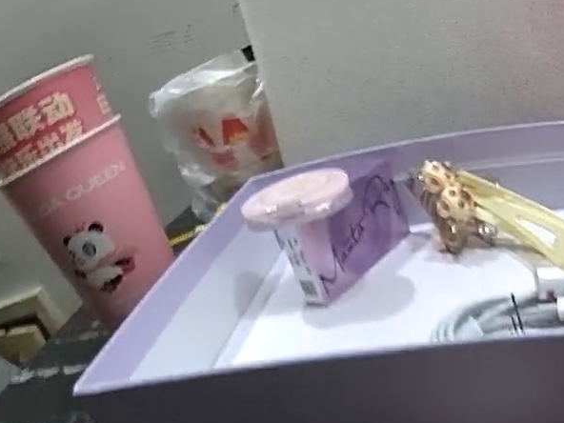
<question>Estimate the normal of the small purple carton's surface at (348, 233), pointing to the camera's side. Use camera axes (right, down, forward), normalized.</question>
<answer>[0.71, -0.05, -0.70]</answer>
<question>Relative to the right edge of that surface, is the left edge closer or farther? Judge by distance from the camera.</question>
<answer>closer</answer>
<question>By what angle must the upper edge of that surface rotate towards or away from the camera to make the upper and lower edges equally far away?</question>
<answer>0 degrees</answer>
